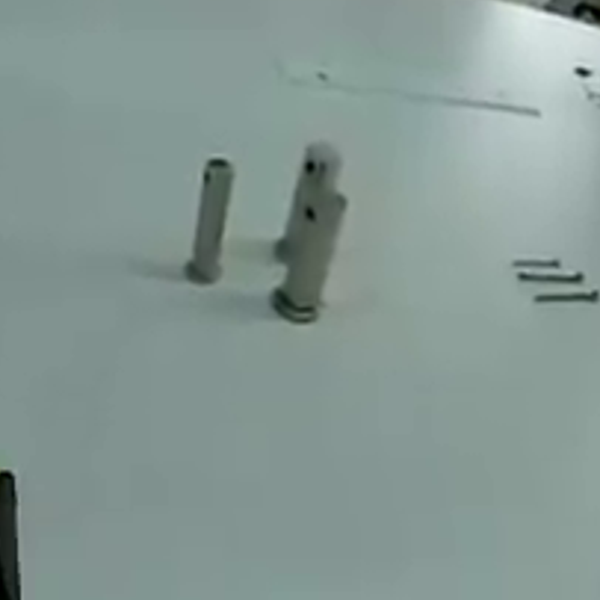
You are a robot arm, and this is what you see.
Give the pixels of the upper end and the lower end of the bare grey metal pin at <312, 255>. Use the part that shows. <332, 189> and <292, 321>
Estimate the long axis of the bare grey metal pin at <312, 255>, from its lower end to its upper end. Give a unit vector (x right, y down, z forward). [0.24, -0.77, -0.59]
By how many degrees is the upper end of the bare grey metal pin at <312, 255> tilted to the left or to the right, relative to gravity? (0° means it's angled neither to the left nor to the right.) to the right by 1 degree
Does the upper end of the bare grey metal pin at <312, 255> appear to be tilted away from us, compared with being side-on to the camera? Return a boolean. false
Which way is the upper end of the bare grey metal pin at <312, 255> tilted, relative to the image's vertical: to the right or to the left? to the right
